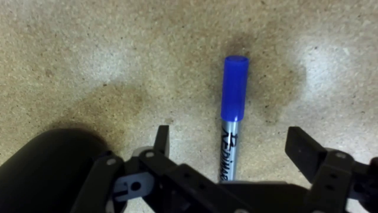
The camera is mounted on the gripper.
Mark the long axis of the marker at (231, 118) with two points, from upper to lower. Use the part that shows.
(236, 55) and (226, 182)
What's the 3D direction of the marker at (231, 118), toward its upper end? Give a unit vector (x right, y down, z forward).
[-0.04, -0.85, -0.52]
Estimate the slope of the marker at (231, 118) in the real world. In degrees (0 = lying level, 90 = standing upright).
1 deg
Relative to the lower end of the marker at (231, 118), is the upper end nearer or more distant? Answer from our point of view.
Nearer
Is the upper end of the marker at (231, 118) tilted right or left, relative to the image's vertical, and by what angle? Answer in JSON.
{"direction": "right", "degrees": 4}
